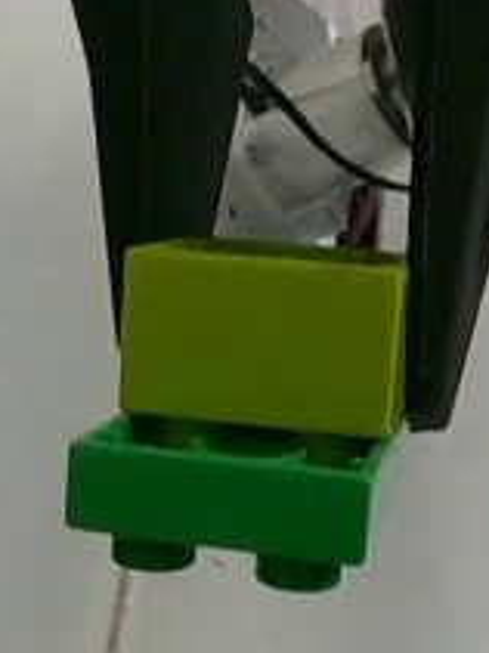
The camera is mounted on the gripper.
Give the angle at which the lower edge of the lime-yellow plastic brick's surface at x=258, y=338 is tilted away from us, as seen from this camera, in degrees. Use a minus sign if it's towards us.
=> 1
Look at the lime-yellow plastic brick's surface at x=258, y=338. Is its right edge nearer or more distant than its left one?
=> nearer
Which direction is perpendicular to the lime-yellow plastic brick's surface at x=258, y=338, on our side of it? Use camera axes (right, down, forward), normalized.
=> [-0.17, 0.00, -0.99]
